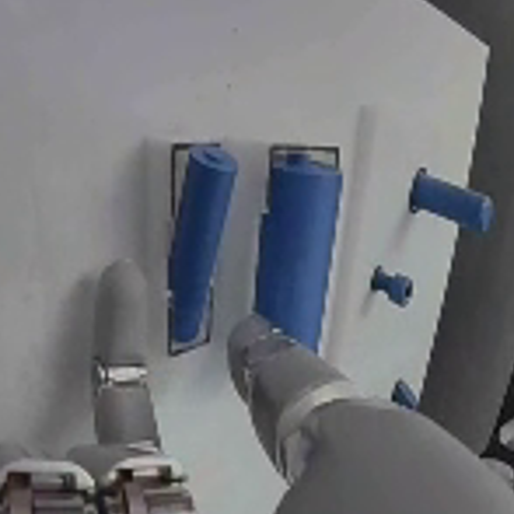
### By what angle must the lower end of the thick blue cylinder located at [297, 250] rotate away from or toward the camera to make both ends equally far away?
turn it toward the camera by 16°

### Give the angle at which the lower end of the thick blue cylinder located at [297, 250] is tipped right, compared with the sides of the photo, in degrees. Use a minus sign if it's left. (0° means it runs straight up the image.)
-7

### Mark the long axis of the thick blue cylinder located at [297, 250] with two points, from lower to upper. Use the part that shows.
[285, 341] and [307, 158]

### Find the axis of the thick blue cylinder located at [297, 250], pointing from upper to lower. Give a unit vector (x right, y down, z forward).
x=-0.11, y=0.95, z=0.30

